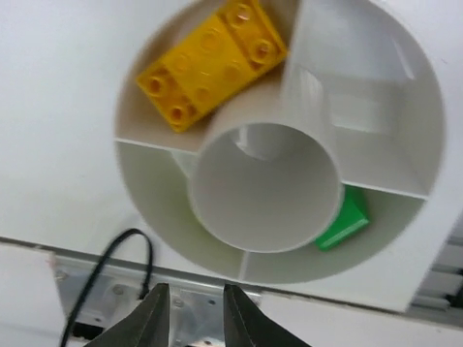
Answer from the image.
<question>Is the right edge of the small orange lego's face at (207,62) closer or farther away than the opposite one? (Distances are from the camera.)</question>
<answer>Closer.</answer>
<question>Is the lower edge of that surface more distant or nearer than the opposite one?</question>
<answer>More distant.</answer>
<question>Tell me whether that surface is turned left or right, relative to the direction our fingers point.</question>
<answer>Left.</answer>
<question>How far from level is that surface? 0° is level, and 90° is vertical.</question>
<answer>2°.</answer>
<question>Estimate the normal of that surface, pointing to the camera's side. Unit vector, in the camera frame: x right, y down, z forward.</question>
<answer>[-0.11, 0.46, -0.88]</answer>
